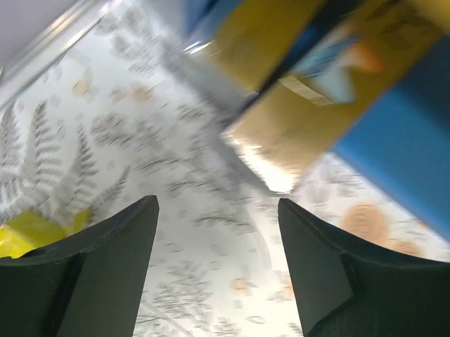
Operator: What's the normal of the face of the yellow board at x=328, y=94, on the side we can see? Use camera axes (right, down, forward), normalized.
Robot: (0.09, -0.06, -0.99)
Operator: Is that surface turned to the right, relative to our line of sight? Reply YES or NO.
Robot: YES
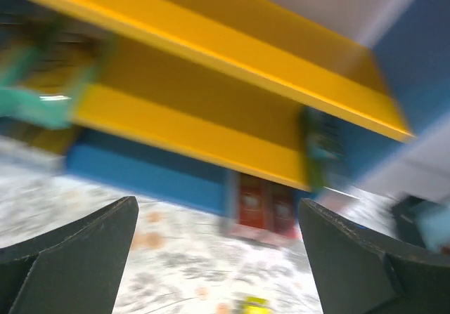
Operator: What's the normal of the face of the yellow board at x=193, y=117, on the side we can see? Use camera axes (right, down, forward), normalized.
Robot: (0.36, -0.58, -0.73)
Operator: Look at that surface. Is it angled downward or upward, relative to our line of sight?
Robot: Up.
